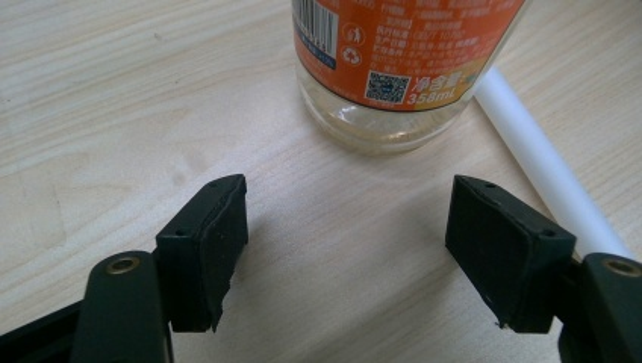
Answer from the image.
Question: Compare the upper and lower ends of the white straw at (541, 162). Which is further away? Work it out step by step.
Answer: Ends: lower (613, 264); upper (479, 76)
Axis, upper to lower (right, down, forward): [0.34, 0.86, -0.39]
Result: The upper end

